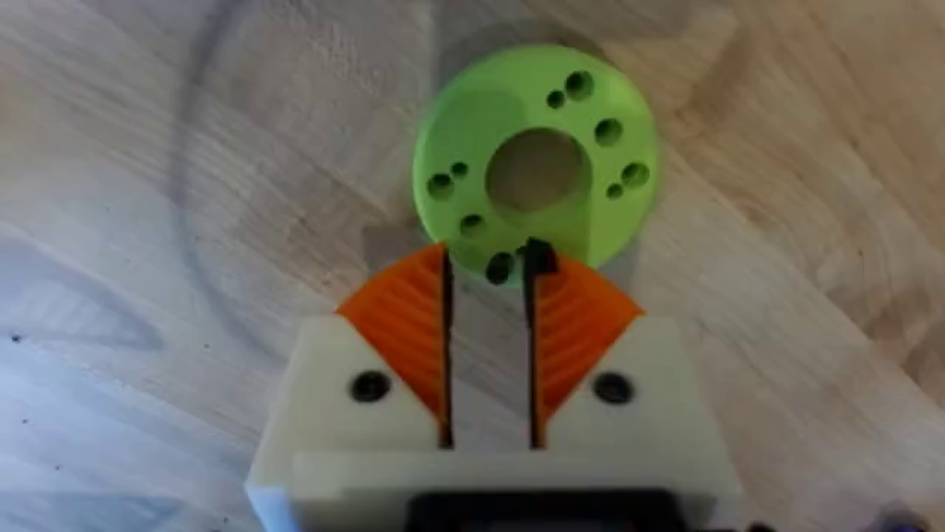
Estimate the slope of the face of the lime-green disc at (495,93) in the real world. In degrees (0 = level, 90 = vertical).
1°
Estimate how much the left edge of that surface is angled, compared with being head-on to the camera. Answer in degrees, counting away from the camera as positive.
-6
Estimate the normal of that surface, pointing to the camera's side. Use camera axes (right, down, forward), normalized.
(0.07, 0.35, -0.93)
